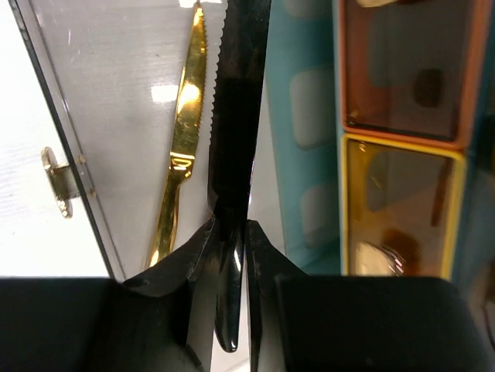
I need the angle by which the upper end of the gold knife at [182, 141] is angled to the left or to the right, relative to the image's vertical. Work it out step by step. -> Ends: upper [207, 4]; lower [161, 265]
Result: 10° right.
